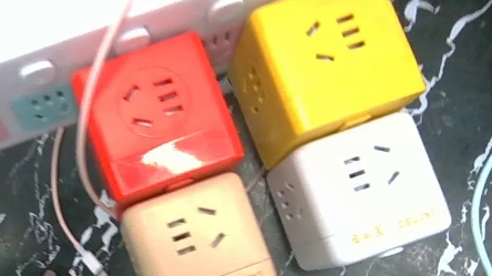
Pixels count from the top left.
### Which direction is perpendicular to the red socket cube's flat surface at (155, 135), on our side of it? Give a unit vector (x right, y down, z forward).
(0.23, -0.27, -0.93)

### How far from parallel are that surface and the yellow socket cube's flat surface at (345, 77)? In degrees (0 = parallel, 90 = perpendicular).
3°

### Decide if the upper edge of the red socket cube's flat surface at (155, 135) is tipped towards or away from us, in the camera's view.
away from us

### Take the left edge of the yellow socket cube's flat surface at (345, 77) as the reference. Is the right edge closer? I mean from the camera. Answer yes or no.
no

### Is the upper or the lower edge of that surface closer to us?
the lower edge

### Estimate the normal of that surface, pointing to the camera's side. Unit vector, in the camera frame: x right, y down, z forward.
(0.18, -0.27, -0.95)

